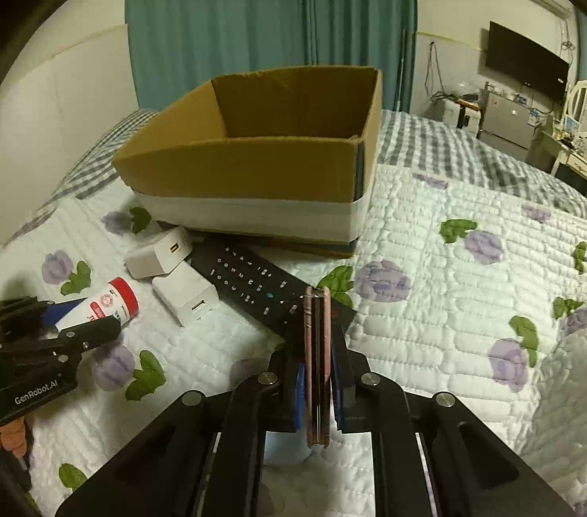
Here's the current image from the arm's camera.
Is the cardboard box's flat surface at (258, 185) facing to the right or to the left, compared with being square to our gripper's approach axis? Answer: Left
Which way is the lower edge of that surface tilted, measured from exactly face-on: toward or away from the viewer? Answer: Away
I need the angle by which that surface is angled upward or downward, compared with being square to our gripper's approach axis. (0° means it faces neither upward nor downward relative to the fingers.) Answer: Down by 43°
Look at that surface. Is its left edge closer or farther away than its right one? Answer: Farther away
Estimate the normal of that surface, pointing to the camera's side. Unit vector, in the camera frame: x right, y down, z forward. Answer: (-0.26, 0.81, -0.53)
